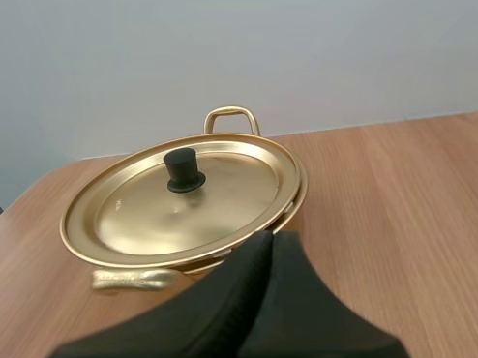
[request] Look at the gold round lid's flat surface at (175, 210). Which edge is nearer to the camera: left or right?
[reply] right
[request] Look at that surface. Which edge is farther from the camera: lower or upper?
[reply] upper
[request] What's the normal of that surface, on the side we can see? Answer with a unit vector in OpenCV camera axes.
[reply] [-0.19, -0.83, -0.53]
